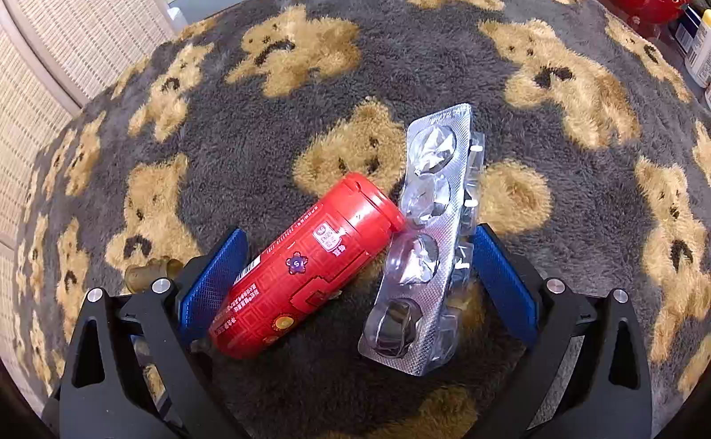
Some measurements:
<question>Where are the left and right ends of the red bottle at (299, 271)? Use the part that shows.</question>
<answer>(217, 346) and (380, 190)</answer>
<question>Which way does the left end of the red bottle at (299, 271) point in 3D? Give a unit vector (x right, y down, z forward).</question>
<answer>(-0.69, 0.72, -0.07)</answer>
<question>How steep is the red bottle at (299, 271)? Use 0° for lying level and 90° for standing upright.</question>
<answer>2 deg.</answer>
